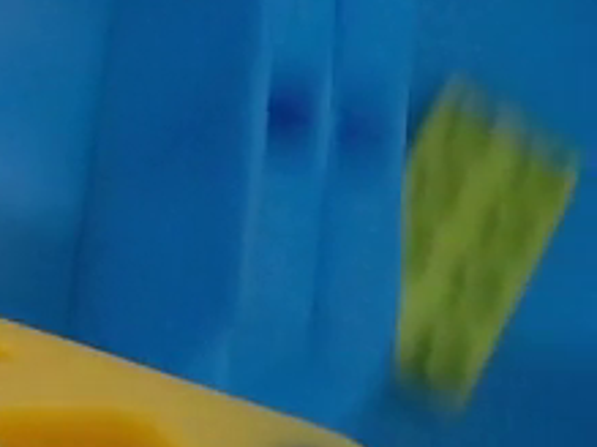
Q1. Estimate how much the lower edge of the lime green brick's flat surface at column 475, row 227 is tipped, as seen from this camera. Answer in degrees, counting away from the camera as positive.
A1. -8

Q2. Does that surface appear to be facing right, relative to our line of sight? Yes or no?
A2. Yes.

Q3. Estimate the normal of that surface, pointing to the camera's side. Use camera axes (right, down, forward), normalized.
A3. [0.42, -0.10, -0.90]

